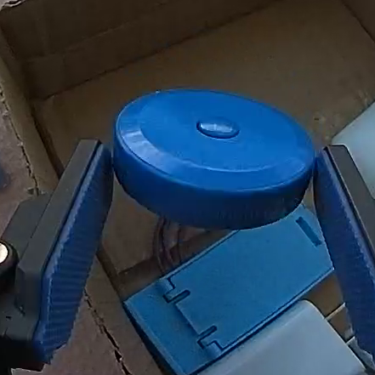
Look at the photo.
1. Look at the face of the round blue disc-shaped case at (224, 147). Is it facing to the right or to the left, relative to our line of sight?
right
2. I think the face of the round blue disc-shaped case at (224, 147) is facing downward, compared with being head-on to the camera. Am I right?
no
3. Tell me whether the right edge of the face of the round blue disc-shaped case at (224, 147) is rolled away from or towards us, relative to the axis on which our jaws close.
away
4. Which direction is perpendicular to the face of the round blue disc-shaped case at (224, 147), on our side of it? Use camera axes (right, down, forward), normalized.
x=0.16, y=-0.60, z=-0.79
